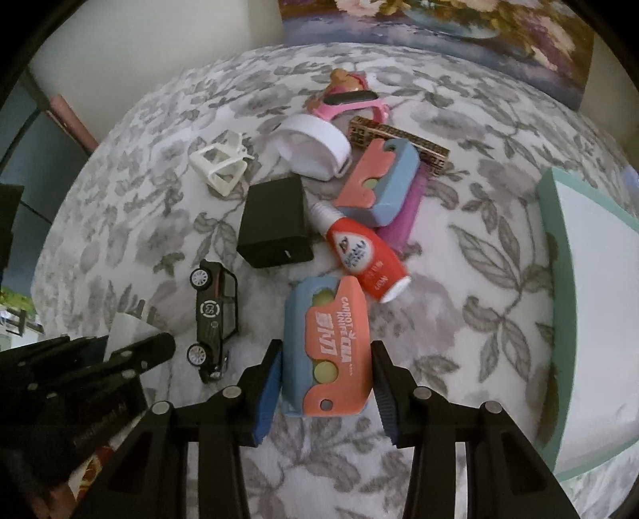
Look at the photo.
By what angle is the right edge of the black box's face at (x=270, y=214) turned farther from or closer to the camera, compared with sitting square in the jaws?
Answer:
9° closer to the camera.
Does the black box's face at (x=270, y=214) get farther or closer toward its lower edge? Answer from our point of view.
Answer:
Closer.
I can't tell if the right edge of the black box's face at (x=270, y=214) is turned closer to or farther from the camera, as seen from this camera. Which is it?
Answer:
Closer to the camera.
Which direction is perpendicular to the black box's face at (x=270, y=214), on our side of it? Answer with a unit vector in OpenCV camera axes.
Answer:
[-0.16, -0.48, -0.86]
